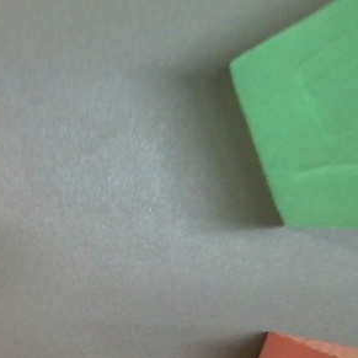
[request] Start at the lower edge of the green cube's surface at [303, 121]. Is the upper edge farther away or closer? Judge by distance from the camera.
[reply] closer
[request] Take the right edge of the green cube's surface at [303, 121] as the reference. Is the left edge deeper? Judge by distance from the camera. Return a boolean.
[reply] true
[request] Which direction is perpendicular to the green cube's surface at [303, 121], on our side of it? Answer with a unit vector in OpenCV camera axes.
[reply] x=-0.84, y=0.37, z=-0.41
